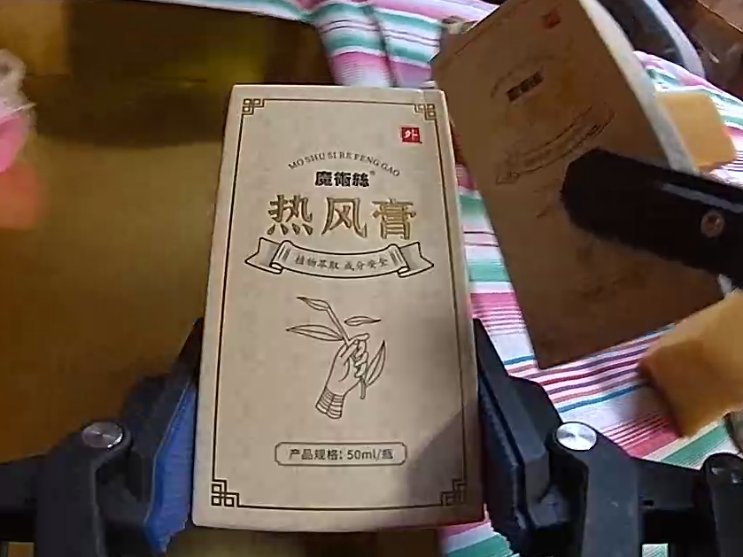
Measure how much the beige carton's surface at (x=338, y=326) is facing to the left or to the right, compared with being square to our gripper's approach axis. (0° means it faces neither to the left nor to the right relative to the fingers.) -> 2° to the right
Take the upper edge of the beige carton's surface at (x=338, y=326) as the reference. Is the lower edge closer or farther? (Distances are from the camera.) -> Closer
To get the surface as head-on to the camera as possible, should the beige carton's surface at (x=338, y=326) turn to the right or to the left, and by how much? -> Turn it 2° to the left
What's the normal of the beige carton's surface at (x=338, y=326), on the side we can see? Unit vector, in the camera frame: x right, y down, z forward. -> (0.09, -0.34, -0.93)
